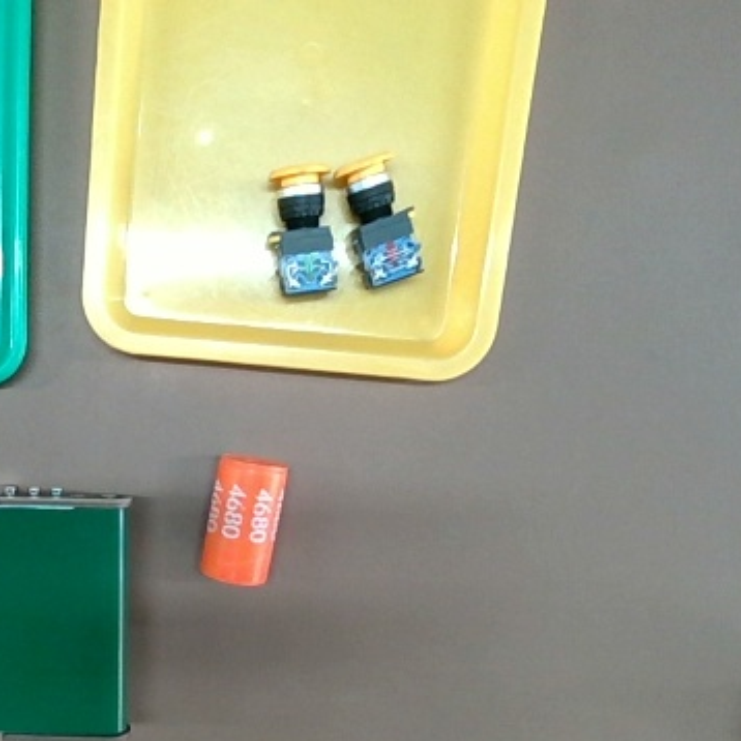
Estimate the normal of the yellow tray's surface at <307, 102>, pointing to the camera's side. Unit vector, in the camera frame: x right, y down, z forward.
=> x=0.20, y=0.02, z=-0.98
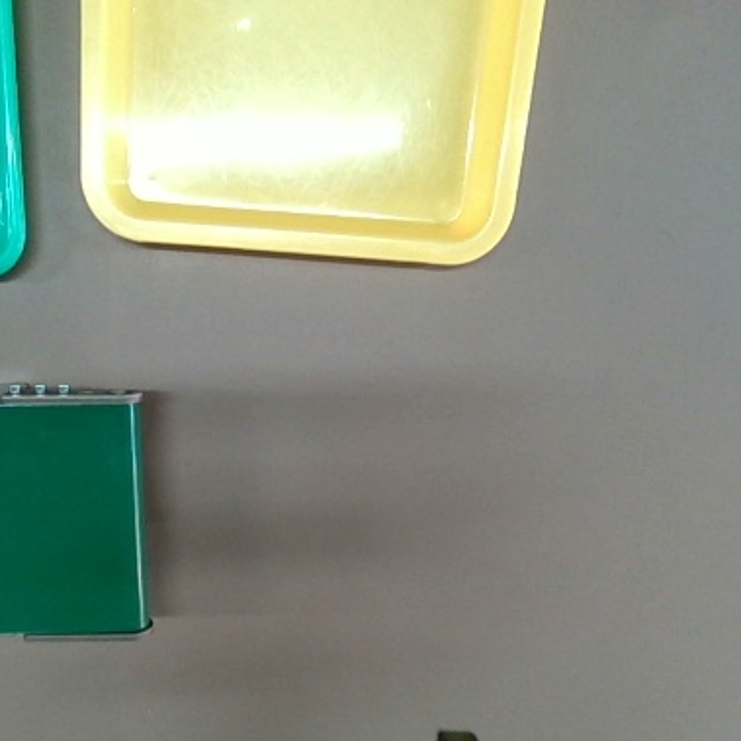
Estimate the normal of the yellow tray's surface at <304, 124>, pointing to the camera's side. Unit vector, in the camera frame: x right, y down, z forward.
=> x=0.15, y=0.15, z=-0.98
